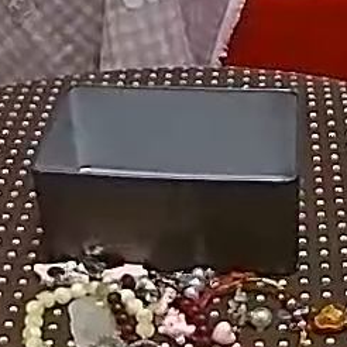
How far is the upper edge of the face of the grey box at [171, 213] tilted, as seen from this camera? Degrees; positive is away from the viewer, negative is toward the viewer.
-38
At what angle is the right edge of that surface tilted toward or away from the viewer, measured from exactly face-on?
9° toward
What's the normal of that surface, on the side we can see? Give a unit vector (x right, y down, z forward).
(-0.12, 0.57, -0.81)
